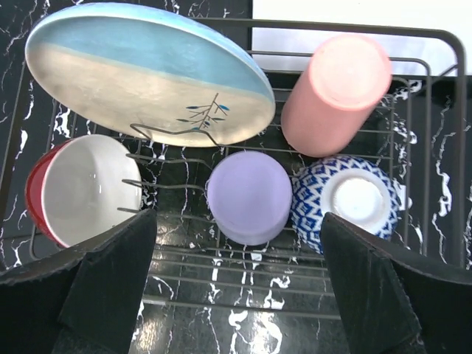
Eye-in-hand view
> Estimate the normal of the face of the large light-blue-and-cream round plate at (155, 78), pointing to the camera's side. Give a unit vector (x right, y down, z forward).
(-0.09, 0.96, -0.26)
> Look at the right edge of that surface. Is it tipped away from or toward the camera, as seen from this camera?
toward the camera
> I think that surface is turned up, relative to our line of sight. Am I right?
no
